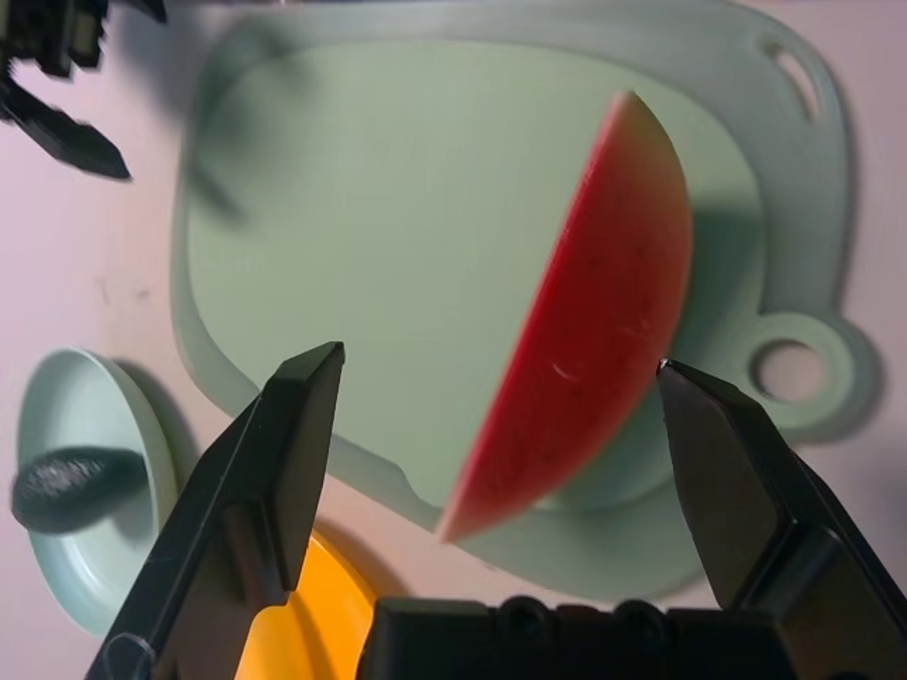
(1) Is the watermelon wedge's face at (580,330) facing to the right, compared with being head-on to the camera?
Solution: Yes.
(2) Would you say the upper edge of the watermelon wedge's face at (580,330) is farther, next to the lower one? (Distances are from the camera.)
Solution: No.
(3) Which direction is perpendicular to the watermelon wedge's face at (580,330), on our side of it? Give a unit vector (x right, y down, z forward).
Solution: (0.46, 0.41, -0.79)
